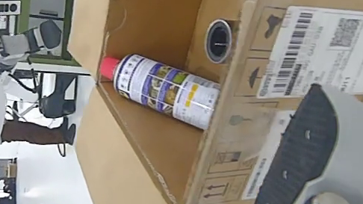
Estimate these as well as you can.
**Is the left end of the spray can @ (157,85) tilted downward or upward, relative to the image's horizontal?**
up

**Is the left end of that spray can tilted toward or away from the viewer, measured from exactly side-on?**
away

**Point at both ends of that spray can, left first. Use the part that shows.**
(101,62) and (214,109)

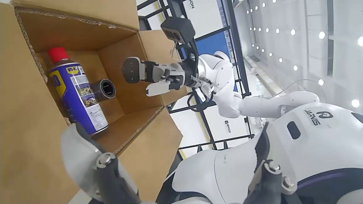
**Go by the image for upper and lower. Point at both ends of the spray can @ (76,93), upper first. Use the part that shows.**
(53,47) and (98,132)

